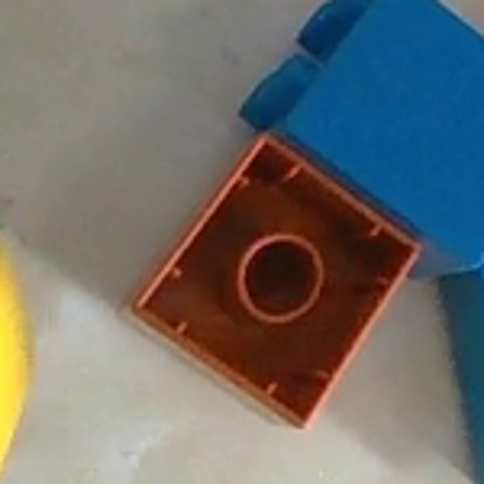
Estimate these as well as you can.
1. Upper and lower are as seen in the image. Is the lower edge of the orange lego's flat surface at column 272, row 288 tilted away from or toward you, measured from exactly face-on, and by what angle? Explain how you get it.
Normal (right, down, forward): x=0.11, y=-0.17, z=-0.98
Result: Toward by 8 degrees
